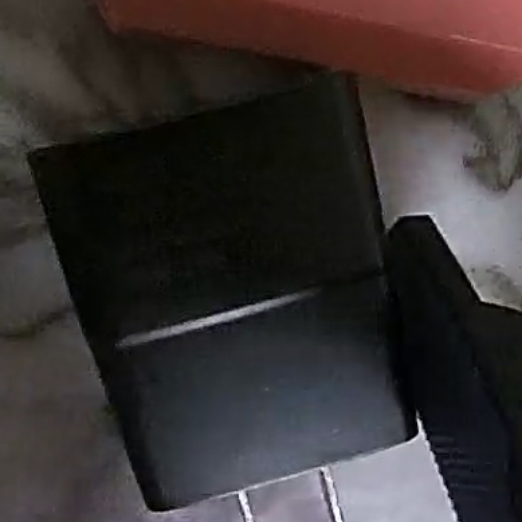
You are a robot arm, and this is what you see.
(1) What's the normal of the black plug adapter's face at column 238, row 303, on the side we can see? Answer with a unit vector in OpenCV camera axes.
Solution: [0.16, 0.19, -0.97]
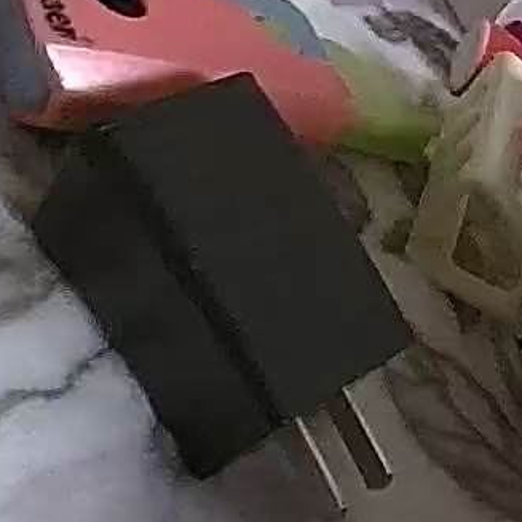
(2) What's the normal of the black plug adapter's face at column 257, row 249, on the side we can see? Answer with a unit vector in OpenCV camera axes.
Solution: [0.53, -0.44, -0.72]
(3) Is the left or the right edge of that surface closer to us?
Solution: Left.
